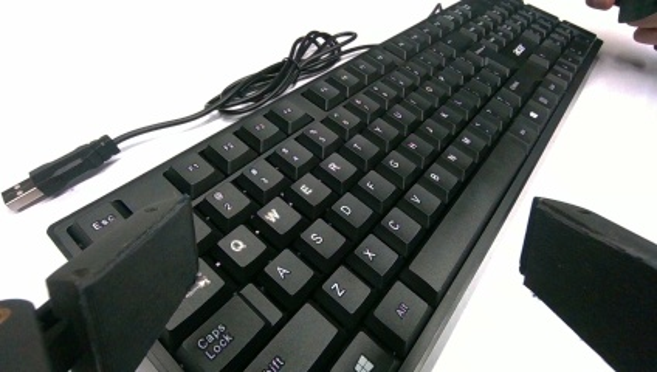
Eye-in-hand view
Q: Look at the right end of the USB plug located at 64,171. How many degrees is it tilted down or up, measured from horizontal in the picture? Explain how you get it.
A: Ends: right 114,141; left 6,204
Result: 30 degrees up.
